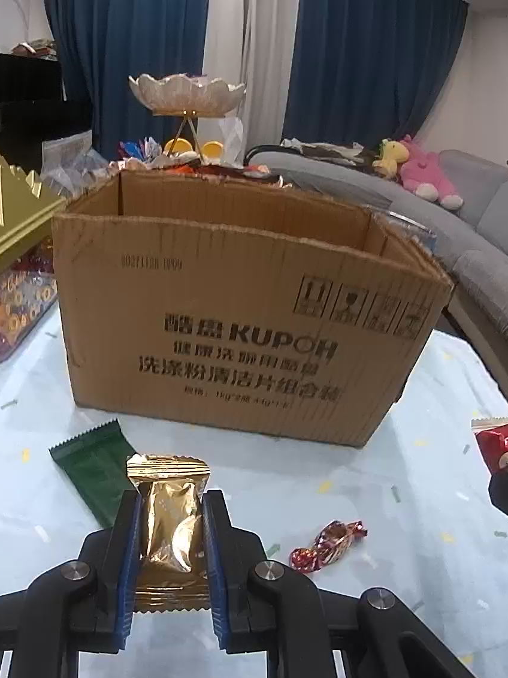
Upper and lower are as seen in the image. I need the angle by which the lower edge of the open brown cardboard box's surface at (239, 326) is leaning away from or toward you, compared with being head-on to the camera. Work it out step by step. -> Normal (right, down, forward): x=0.01, y=0.58, z=-0.81
Result: 34 degrees away from me
